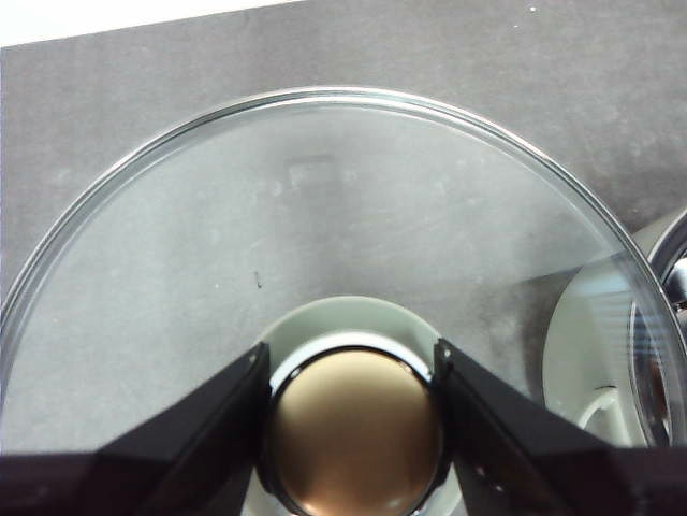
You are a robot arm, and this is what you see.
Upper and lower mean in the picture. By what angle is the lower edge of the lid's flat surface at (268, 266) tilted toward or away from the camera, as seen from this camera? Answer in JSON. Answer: {"direction": "toward", "degrees": 18}
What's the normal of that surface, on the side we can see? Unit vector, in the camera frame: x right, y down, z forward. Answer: [-0.02, -0.31, -0.95]
